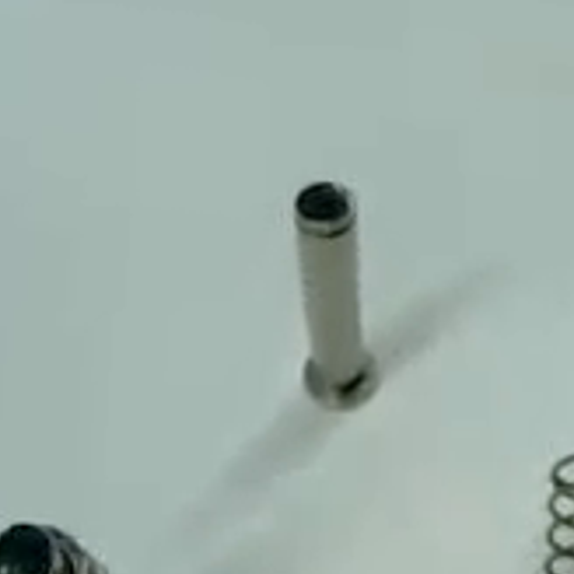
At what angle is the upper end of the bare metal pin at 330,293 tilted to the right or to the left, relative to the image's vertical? To the left by 5 degrees.
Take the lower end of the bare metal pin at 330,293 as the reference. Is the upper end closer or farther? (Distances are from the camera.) Closer.
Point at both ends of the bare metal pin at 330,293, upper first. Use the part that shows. 321,182 and 342,403
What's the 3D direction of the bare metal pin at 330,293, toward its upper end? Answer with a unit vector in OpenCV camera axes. [-0.10, -0.63, -0.77]
